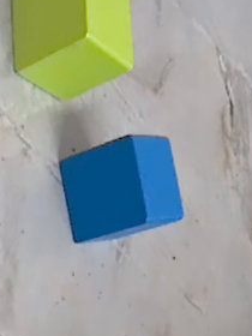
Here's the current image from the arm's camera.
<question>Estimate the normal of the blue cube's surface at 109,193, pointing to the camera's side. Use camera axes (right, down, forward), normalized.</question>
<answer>[-0.43, 0.02, -0.90]</answer>
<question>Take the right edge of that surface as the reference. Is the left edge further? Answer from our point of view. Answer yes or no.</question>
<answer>Yes</answer>
